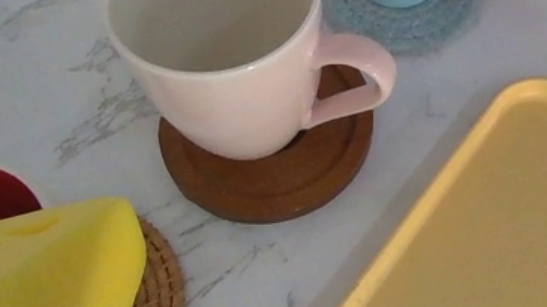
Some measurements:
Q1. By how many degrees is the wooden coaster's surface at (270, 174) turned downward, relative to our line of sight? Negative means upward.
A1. -22

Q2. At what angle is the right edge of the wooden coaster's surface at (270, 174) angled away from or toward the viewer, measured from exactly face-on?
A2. toward by 7°

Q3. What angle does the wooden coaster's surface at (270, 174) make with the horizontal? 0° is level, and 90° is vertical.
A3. 1°

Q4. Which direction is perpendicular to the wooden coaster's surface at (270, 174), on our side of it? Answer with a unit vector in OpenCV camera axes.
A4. x=-0.11, y=-0.40, z=-0.91

